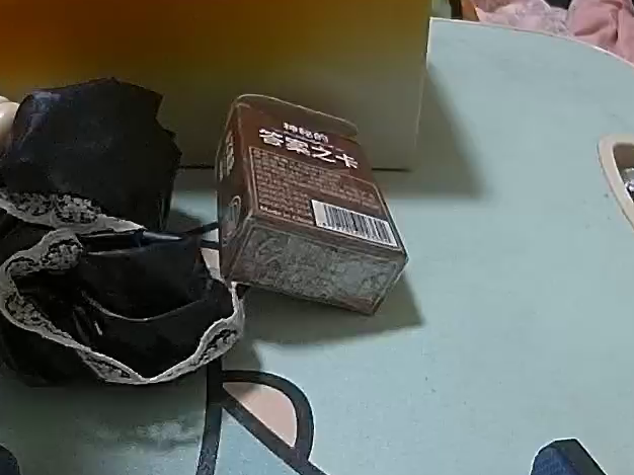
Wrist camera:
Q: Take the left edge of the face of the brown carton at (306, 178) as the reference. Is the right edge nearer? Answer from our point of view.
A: Nope.
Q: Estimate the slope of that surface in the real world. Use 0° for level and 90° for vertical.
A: 20 degrees.
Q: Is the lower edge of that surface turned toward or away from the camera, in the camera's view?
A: Toward.
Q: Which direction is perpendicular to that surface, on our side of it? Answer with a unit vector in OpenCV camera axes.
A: x=0.36, y=-0.74, z=-0.57
